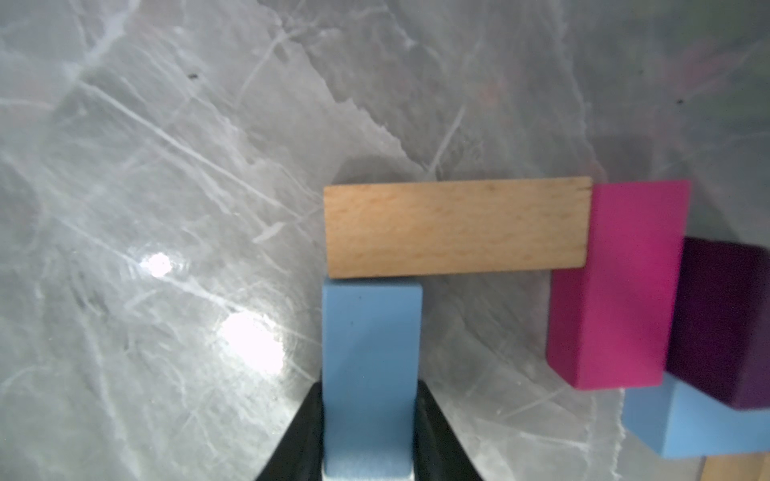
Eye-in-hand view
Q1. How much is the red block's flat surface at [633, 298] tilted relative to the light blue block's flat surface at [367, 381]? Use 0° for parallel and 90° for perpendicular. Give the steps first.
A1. Normal (right, down, forward): (0.06, 0.17, -0.98)
Other normal: (0.08, 0.12, -0.99)
Result: 3 deg.

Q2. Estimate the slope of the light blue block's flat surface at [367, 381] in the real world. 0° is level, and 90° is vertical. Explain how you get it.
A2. Normal (right, down, forward): (0.08, 0.12, -0.99)
Up: (0.09, 0.17, -0.98)
Result: 3 deg.

